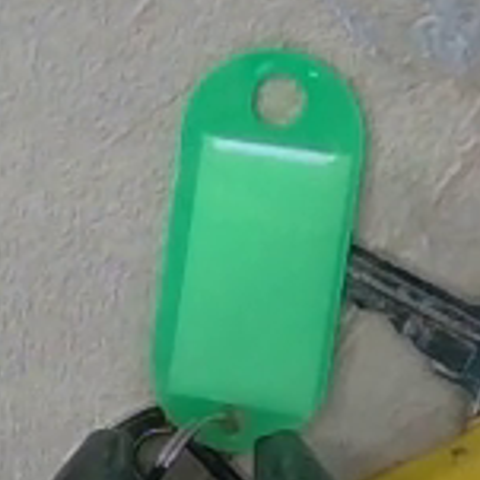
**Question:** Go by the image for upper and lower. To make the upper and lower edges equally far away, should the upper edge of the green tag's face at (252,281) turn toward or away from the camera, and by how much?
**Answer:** turn it away from the camera by 7°

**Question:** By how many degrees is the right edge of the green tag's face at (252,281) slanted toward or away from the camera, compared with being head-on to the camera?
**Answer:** toward by 4°

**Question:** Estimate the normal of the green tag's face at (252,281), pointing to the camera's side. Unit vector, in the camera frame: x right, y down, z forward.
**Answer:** (-0.08, 0.08, -0.99)

